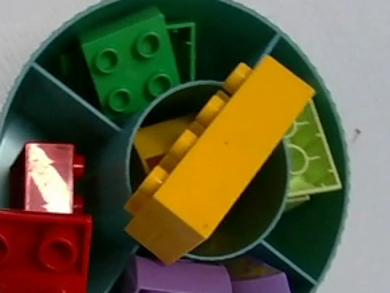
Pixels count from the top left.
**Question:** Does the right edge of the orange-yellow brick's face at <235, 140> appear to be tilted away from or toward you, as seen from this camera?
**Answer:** away from me

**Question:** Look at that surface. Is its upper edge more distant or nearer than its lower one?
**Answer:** more distant

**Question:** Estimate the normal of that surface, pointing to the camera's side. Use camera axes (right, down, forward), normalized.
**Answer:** (0.46, -0.31, -0.83)

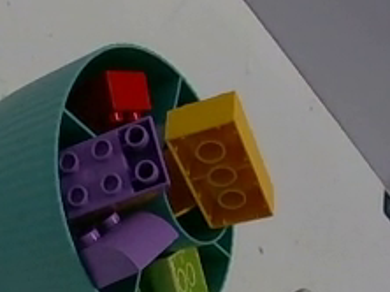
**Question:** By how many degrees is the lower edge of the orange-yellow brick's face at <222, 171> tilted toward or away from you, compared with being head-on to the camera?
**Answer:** away from me by 44 degrees

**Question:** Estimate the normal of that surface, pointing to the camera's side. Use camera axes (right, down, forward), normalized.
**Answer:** (-0.05, 0.67, -0.74)

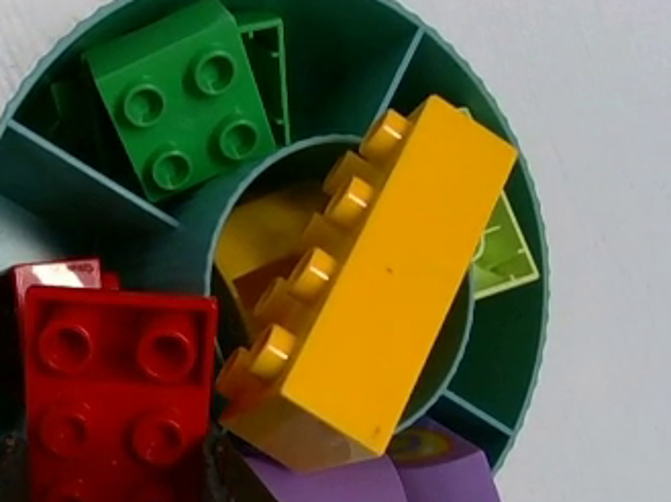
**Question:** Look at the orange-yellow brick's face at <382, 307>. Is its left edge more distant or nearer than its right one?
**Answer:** nearer

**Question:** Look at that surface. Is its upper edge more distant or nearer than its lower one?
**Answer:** more distant

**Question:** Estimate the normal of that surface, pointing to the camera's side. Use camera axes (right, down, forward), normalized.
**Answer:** (0.54, -0.20, -0.81)

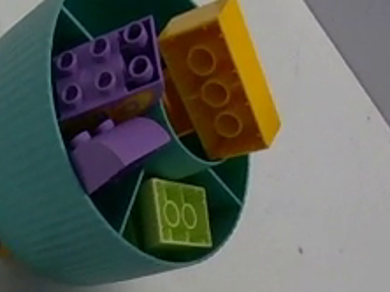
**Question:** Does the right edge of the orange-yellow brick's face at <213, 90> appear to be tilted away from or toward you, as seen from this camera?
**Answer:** toward me

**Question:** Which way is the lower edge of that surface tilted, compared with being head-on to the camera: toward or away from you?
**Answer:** away from me

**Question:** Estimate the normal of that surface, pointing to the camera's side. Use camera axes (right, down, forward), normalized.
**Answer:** (-0.28, 0.53, -0.80)

